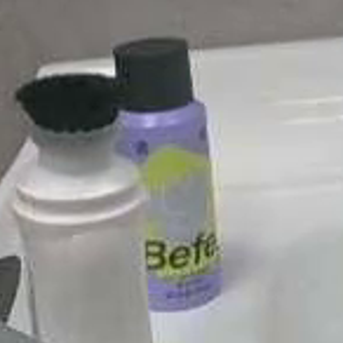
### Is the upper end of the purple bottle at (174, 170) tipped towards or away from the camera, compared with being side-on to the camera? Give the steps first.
Ends: upper (151, 37); lower (198, 308)
Axis, lower to upper (right, down, forward): [-0.17, -0.94, -0.28]
Result: towards the camera

